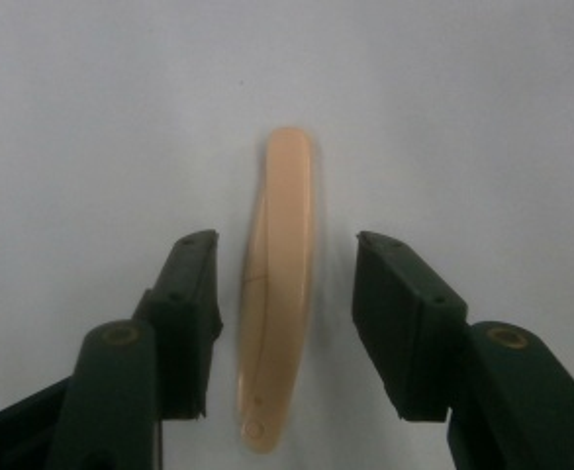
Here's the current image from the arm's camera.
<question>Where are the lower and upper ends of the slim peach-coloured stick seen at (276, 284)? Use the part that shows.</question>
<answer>(258, 453) and (293, 127)</answer>
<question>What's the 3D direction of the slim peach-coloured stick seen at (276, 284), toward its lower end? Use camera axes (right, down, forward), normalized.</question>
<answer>x=-0.11, y=0.99, z=-0.08</answer>
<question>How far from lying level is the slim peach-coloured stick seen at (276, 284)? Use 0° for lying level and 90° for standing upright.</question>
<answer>0°</answer>
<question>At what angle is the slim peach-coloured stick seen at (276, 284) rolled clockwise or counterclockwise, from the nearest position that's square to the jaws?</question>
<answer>Clockwise by 7°</answer>
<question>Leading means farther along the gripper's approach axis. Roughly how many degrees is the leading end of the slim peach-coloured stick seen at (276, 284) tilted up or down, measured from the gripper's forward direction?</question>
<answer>Up by 68°</answer>
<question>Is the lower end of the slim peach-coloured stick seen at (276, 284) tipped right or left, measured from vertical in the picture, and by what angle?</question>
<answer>Left by 6°</answer>
